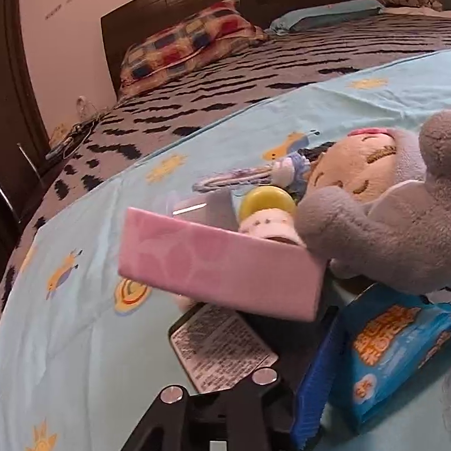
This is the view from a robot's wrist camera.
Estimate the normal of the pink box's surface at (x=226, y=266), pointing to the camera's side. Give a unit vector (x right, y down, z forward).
(-0.18, -0.02, -0.98)
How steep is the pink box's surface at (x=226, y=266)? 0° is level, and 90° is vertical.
54°
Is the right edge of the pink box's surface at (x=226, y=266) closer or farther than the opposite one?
Closer
